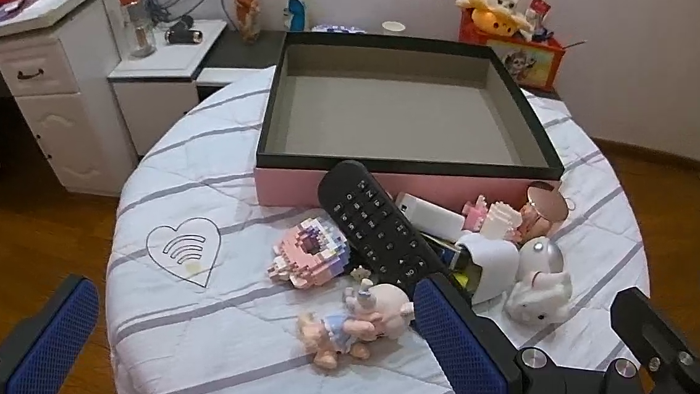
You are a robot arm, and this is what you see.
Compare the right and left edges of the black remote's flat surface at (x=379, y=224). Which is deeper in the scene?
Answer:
The left edge
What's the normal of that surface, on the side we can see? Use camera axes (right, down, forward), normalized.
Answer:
(-0.32, -0.04, -0.95)
